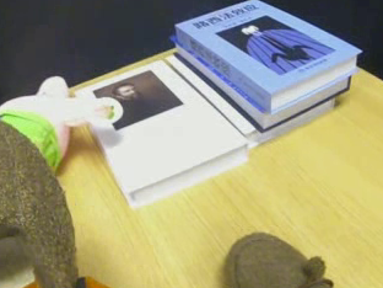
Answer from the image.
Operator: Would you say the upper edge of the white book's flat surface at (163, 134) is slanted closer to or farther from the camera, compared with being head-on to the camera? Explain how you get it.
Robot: Normal (right, down, forward): [-0.10, -0.71, -0.70]
Result: Farther from the camera
